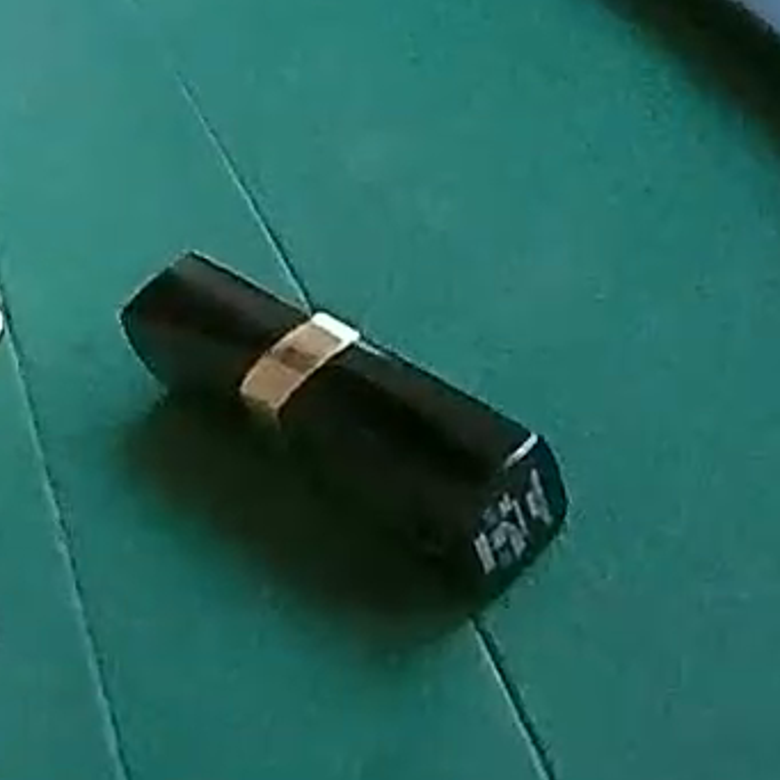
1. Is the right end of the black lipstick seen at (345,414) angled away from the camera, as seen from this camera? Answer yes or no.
No
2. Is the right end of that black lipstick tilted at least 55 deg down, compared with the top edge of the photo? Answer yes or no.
No
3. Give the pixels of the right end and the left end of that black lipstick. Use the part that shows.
(550,547) and (135,286)
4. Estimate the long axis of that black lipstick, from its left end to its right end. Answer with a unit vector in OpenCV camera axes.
[0.66, 0.39, -0.64]
